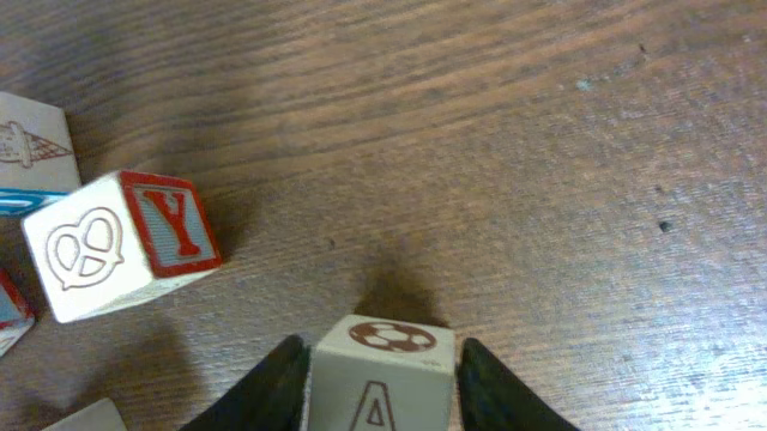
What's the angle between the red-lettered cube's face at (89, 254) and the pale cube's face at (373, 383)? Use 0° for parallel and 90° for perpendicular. 4°
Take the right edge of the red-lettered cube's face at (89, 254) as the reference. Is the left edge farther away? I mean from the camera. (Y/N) Y
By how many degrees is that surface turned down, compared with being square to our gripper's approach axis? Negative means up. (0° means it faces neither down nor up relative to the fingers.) -24
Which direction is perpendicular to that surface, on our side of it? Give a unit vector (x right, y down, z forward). x=-0.15, y=0.01, z=-0.99
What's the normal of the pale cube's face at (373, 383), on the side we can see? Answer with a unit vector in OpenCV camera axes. x=-0.10, y=-0.05, z=-0.99
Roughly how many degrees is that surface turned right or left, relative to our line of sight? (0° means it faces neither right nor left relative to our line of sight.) 8° left
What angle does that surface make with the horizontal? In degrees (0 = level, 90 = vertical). 4°
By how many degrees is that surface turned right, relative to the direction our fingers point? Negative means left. -7
